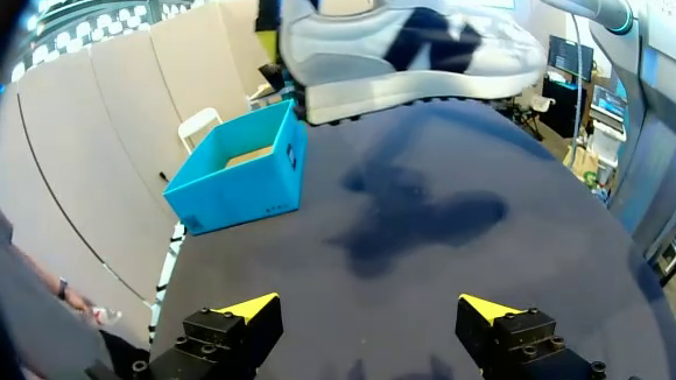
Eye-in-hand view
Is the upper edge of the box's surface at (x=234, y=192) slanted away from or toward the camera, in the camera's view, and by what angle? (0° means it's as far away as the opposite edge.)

40° toward the camera

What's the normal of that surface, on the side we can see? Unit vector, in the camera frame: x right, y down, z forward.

(0.08, 0.61, -0.79)

